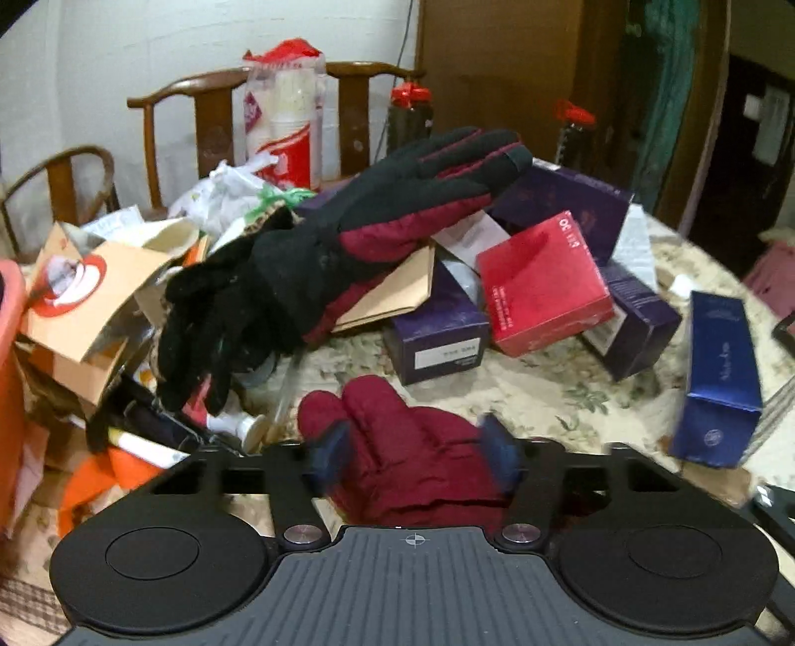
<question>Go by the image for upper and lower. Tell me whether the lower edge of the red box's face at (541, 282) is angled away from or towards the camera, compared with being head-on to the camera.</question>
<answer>Towards the camera</answer>
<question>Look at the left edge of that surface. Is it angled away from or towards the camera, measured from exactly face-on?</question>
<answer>Away from the camera</answer>
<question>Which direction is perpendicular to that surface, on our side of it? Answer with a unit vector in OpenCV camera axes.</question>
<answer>x=-0.62, y=-0.44, z=-0.65</answer>
